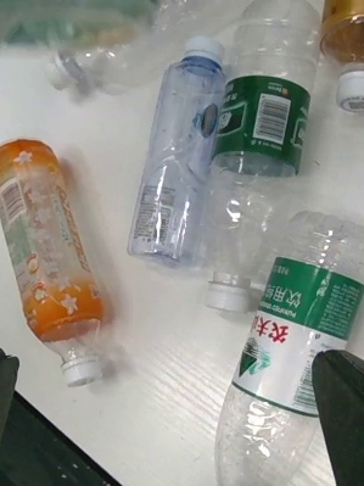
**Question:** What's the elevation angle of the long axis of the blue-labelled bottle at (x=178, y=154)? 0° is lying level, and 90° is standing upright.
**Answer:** 2°

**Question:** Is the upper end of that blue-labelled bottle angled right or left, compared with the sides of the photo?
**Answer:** right

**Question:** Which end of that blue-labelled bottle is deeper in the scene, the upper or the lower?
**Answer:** upper

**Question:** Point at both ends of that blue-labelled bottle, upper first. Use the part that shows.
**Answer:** (x=200, y=35) and (x=157, y=263)

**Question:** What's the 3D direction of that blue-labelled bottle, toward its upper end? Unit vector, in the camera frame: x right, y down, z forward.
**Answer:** x=0.18, y=-0.97, z=0.19

